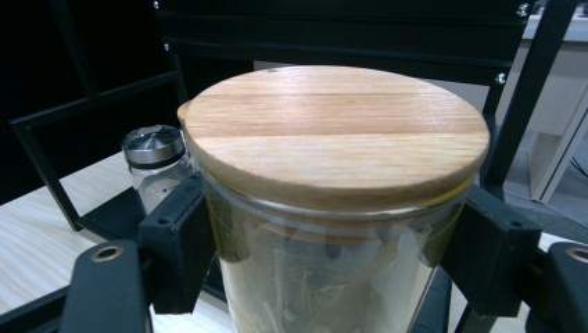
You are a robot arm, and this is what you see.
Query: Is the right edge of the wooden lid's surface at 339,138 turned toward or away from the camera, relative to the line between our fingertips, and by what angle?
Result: 0°
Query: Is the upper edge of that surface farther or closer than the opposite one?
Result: farther
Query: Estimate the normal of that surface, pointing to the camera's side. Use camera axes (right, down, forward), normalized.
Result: x=0.01, y=-0.81, z=-0.58
